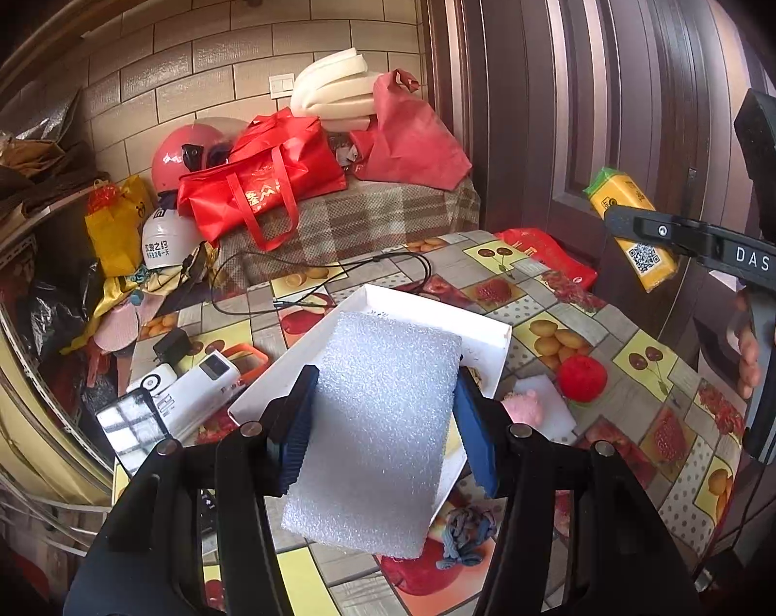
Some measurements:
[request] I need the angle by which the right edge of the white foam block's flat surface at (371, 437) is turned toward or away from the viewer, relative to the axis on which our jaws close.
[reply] toward by 1°
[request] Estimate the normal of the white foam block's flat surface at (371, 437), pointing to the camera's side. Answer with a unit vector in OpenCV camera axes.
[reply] x=0.01, y=-0.46, z=-0.89
